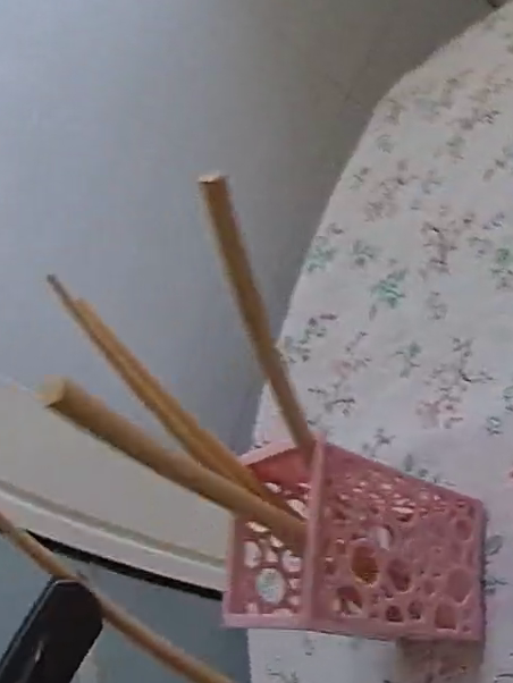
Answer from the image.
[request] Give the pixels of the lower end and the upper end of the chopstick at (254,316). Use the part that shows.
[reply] (311,455) and (210,172)
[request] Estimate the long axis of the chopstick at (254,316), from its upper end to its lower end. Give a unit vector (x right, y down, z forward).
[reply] x=0.34, y=0.77, z=0.54
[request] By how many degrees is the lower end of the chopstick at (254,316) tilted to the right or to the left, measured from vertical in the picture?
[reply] 20° to the right.
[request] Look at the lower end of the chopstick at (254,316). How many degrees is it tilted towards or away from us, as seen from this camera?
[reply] 32° away from us.
